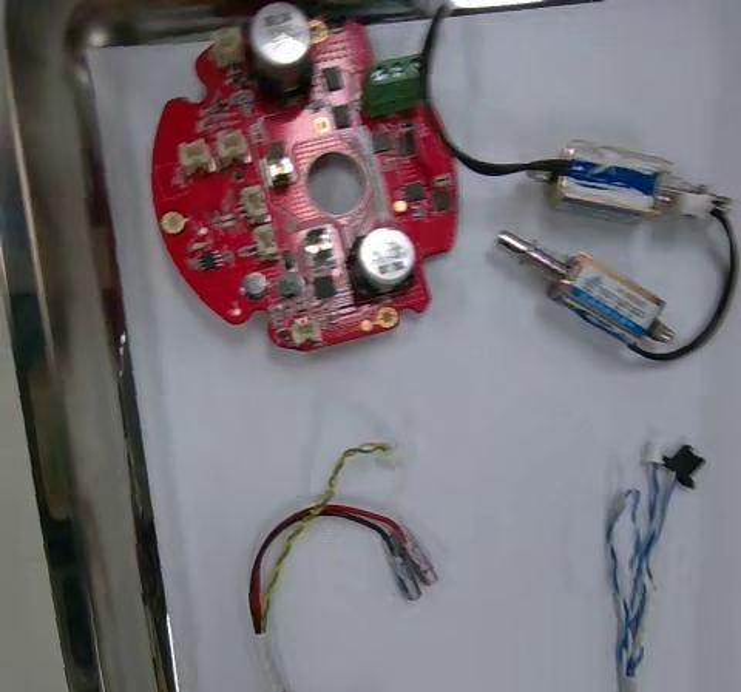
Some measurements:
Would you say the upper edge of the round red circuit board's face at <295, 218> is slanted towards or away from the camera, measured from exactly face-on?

Away from the camera.

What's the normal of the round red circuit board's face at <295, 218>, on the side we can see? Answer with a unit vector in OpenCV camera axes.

(0.16, -0.11, -0.98)

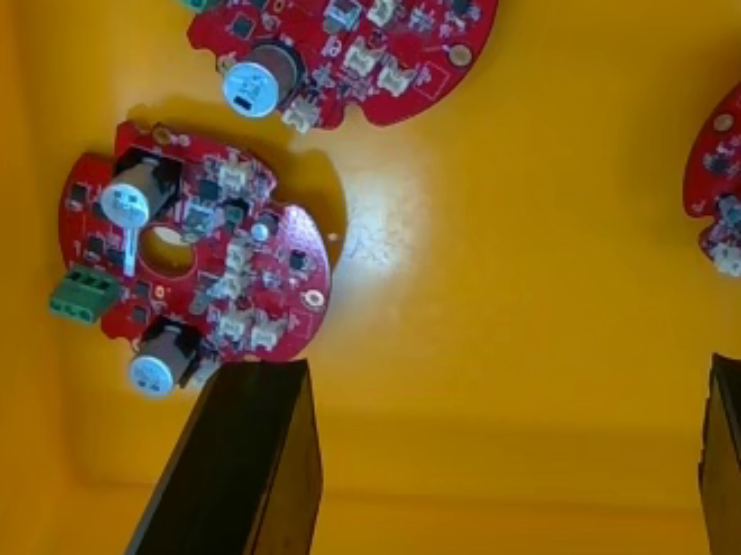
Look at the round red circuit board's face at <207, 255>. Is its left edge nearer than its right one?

No.

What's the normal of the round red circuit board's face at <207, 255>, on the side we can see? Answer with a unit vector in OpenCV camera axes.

(-0.29, 0.60, -0.75)

